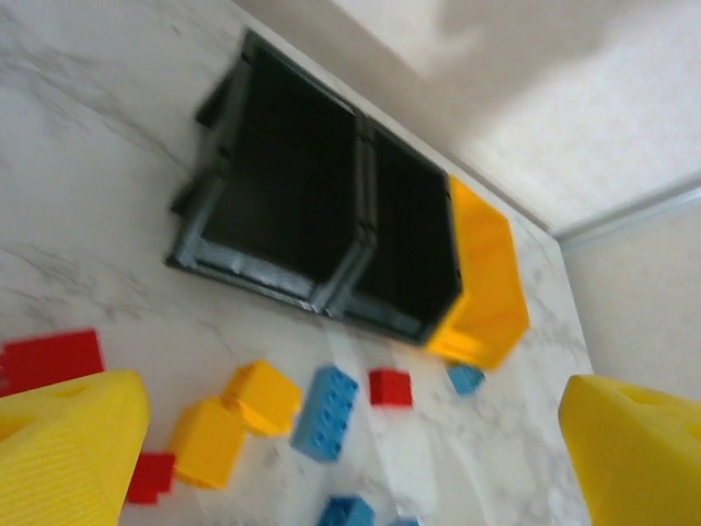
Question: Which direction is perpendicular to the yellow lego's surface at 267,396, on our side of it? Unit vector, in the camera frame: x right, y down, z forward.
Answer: (0.66, -0.36, -0.65)

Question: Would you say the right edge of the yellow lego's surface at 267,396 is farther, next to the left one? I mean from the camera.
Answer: Yes.

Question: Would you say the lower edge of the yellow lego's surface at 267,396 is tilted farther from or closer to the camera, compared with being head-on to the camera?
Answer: Closer.

